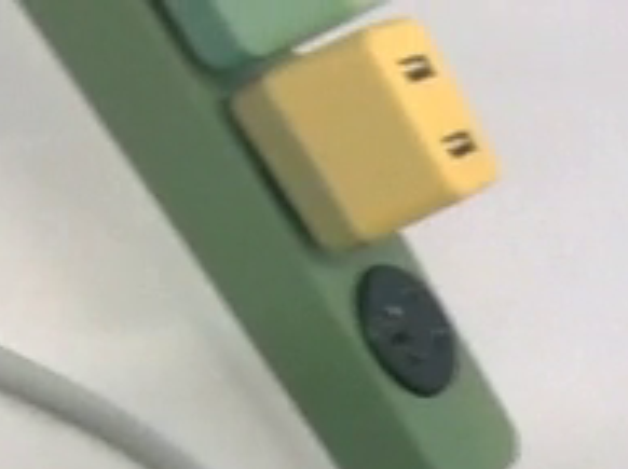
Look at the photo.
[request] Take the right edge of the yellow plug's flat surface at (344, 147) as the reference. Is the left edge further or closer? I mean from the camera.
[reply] further
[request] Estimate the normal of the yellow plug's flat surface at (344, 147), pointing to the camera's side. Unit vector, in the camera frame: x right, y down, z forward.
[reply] (-0.50, 0.28, -0.82)
